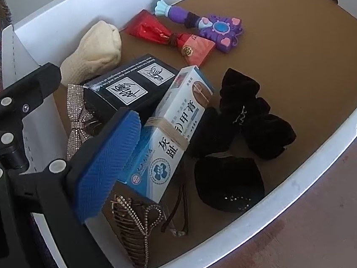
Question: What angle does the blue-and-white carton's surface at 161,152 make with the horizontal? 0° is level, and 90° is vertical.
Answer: 55 deg

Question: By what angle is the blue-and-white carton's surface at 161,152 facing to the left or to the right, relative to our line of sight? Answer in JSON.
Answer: {"direction": "right", "degrees": 41}

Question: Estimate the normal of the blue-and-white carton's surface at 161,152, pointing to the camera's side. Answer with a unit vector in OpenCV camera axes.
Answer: (0.71, -0.04, -0.71)

